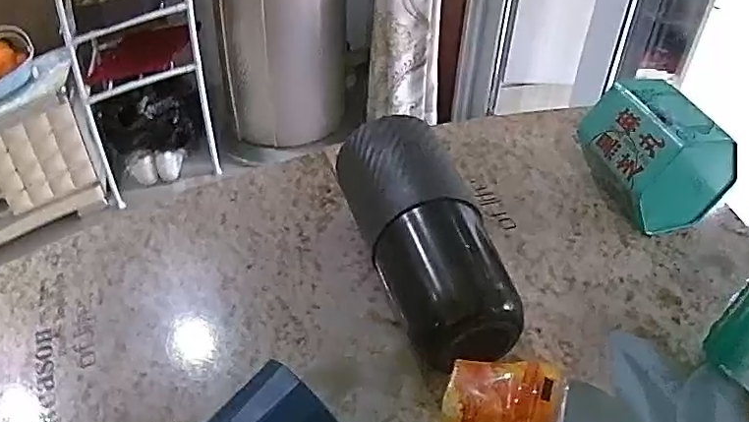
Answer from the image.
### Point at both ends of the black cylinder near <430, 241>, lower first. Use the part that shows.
<488, 365> and <370, 120>

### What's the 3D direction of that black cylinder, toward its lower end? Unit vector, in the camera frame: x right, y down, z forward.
x=0.32, y=0.72, z=-0.62

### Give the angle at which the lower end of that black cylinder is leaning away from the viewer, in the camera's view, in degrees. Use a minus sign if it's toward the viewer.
-35

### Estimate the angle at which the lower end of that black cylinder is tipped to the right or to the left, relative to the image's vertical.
26 deg right.

